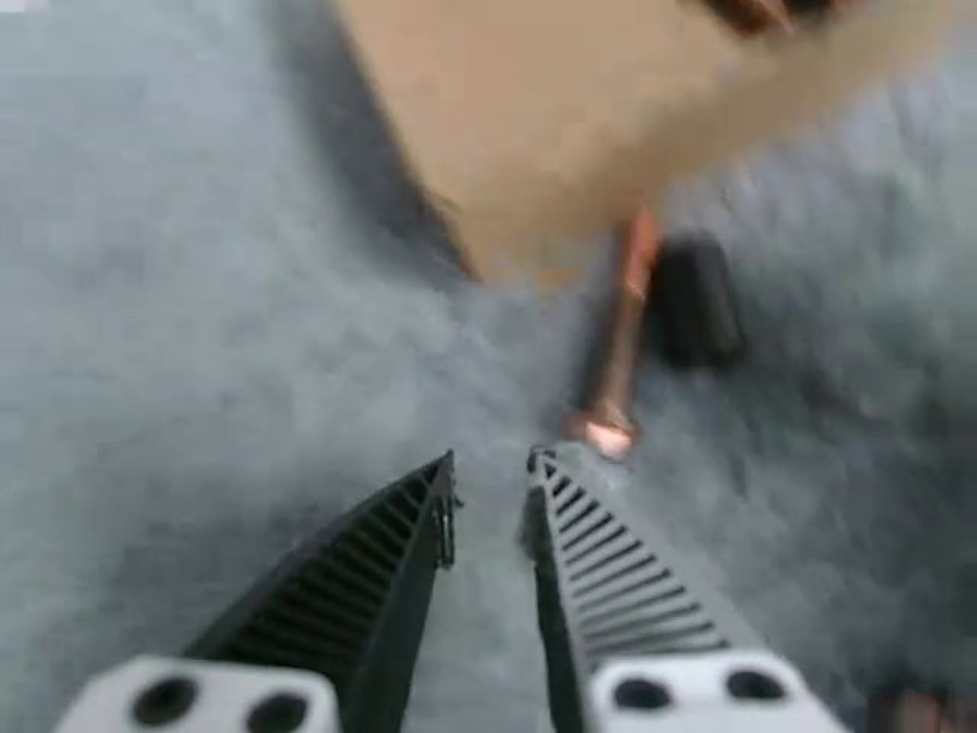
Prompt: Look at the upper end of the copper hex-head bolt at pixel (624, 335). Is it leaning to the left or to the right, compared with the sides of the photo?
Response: to the right

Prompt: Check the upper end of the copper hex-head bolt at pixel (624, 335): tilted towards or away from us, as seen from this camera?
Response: away from us

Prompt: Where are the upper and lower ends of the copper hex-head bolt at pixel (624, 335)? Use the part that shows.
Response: (649, 210) and (601, 456)

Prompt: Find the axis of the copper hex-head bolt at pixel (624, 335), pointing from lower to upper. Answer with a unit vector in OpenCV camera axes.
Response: (0.24, -0.88, 0.40)

